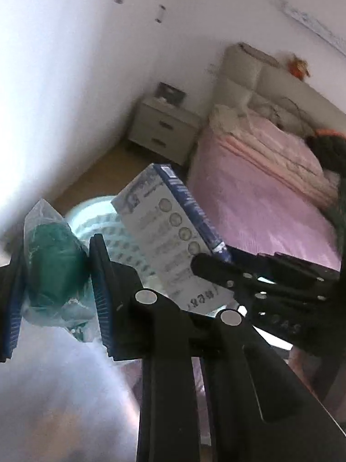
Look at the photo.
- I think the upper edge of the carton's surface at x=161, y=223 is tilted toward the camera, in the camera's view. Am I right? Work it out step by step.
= Normal (right, down, forward): [-0.38, 0.15, -0.91]
Result: Yes
